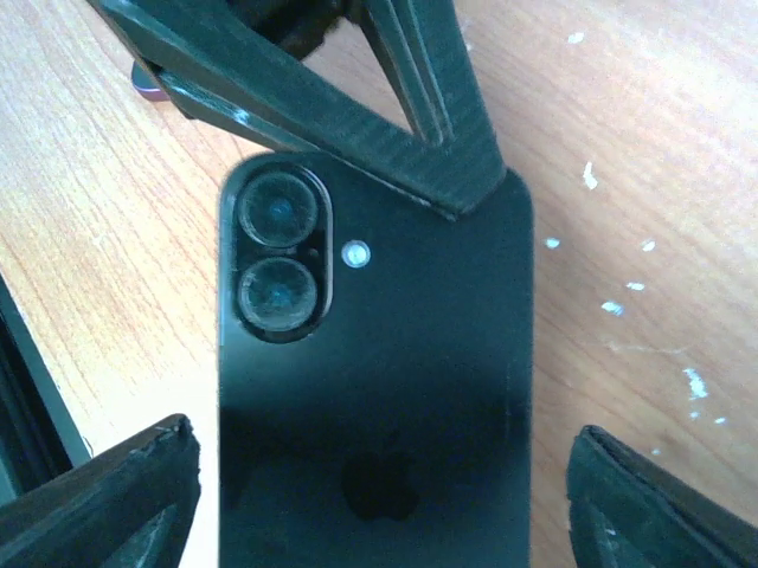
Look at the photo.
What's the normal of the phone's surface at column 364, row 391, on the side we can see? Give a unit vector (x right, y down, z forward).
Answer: [0.20, -0.07, -0.98]
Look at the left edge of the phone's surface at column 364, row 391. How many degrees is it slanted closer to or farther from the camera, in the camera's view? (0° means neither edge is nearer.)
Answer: 10° closer
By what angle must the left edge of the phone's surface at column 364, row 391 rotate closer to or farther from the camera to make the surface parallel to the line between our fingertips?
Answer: turn it 13° farther from the camera
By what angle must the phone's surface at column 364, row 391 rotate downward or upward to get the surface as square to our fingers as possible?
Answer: turn it 32° down
